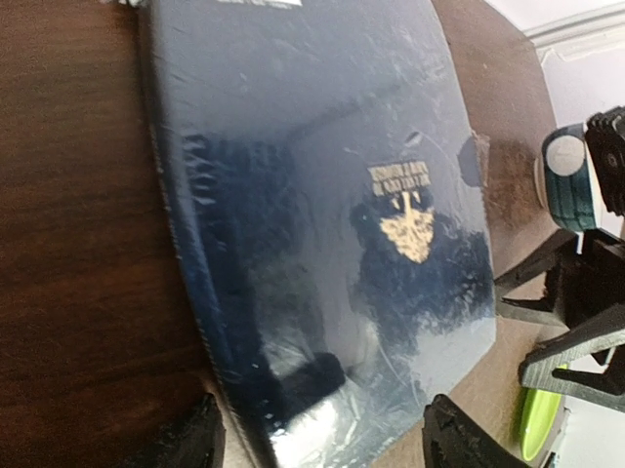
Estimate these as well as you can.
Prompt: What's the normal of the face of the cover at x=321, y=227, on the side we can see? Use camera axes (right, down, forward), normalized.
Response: x=0.56, y=-0.03, z=-0.83

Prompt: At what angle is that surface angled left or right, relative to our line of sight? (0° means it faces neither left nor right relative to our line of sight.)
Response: Right by 35°

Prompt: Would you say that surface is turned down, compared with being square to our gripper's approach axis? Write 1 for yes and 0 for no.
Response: 0

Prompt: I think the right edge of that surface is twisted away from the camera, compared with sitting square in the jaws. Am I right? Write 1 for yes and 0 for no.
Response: 1

